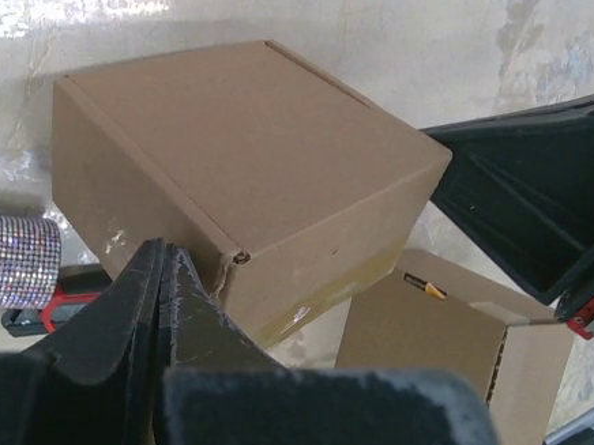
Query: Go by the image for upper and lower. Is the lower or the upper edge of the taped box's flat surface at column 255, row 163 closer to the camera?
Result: Lower.
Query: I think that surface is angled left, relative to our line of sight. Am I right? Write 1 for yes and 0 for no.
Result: 0
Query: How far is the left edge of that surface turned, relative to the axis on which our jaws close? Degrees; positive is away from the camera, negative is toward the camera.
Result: -7
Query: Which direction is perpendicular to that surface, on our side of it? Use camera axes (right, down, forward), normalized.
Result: [0.26, -0.74, -0.62]
